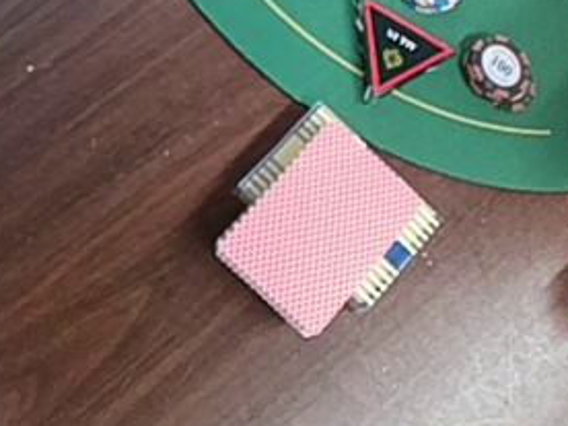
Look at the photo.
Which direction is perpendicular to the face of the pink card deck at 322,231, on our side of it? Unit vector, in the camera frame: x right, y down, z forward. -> x=0.20, y=-0.19, z=-0.96
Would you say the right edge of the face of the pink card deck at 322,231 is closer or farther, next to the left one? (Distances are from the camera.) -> farther
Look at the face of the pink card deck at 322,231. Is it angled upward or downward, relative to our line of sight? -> up
